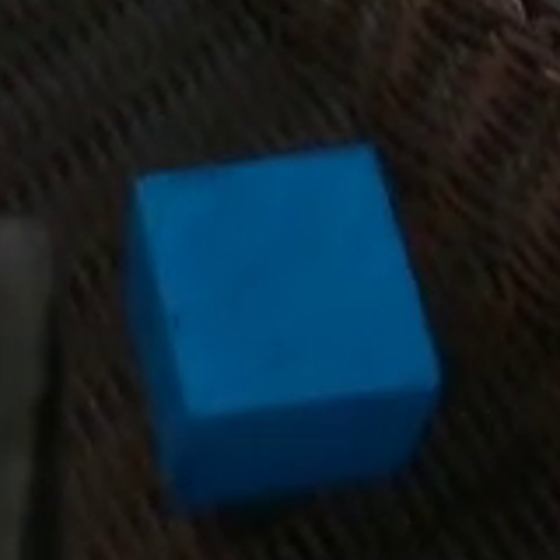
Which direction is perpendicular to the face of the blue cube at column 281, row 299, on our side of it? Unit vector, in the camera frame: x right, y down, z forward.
(0.13, -0.39, -0.91)
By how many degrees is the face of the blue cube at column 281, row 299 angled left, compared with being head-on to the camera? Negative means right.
-8
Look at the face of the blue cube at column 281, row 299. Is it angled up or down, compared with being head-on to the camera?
Up
